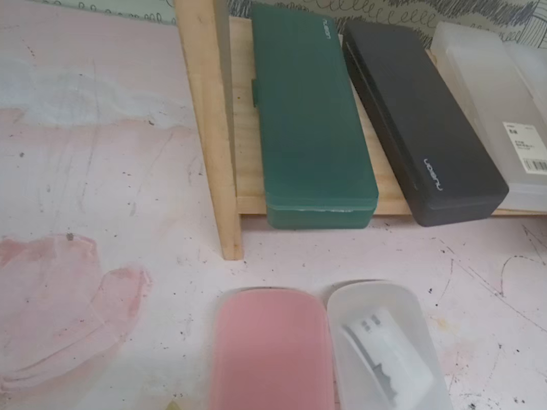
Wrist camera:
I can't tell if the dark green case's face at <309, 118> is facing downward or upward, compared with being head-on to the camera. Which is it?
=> up
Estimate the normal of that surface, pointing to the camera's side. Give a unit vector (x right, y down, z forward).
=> [0.02, -0.66, -0.75]
